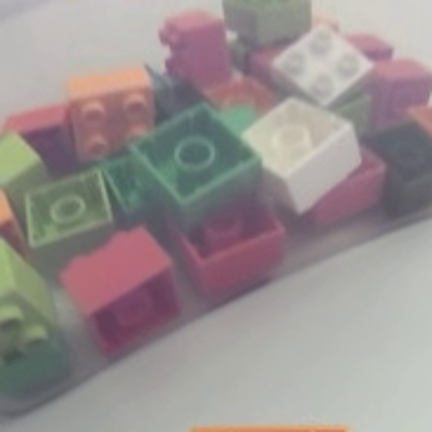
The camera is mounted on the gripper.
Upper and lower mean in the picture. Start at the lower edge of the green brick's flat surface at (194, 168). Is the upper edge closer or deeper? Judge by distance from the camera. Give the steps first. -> Normal (right, down, forward): (0.46, 0.66, -0.60)
Result: closer
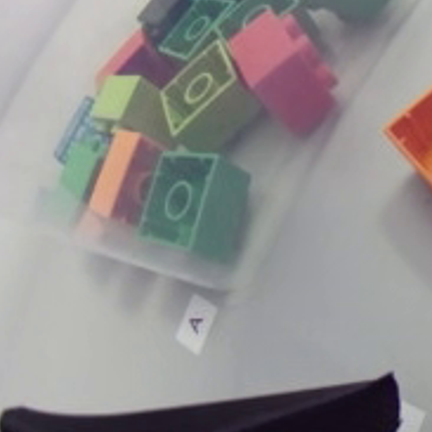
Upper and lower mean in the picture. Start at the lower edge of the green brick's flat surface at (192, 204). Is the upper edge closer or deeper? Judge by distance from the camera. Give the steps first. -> Normal (right, down, forward): (0.59, 0.38, -0.71)
Result: closer
